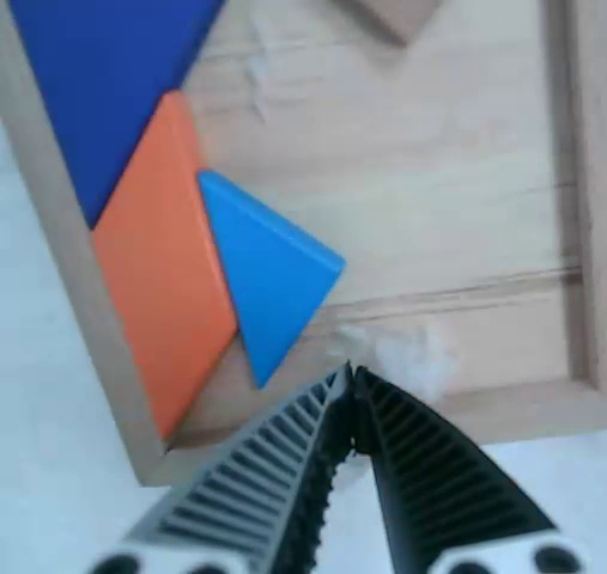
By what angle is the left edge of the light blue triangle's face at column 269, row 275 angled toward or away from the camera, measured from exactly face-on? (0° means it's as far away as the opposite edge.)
away from the camera by 10°
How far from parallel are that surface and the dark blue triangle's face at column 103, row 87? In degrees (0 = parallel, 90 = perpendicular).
4°
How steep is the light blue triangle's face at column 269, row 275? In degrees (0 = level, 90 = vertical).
2°
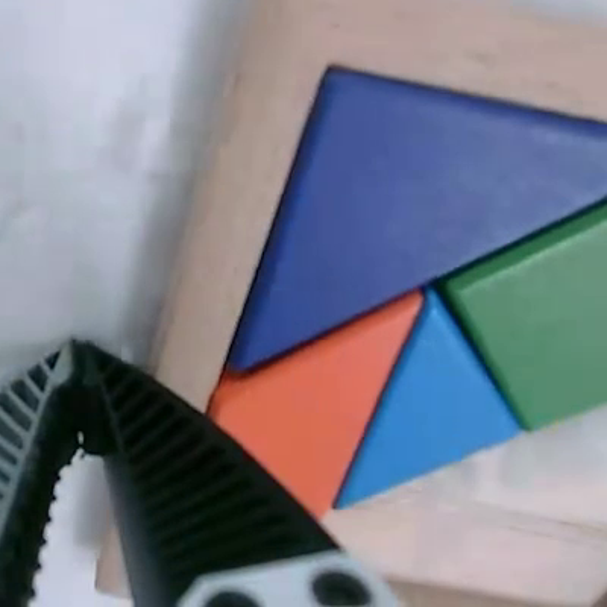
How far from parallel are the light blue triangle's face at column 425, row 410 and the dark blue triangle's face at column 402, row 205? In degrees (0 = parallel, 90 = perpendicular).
1°
